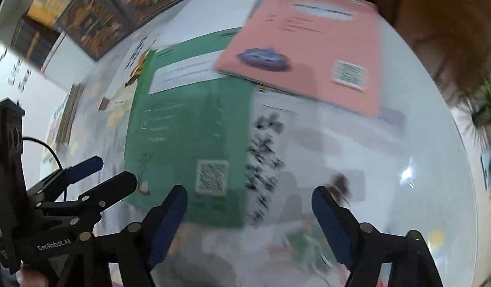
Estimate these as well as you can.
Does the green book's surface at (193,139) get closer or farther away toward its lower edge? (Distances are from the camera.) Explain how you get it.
Normal (right, down, forward): [-0.31, -0.29, -0.90]
Result: Closer.
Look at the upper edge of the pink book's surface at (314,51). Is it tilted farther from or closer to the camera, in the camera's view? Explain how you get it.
Normal (right, down, forward): [-0.25, -0.34, -0.91]
Result: Farther.
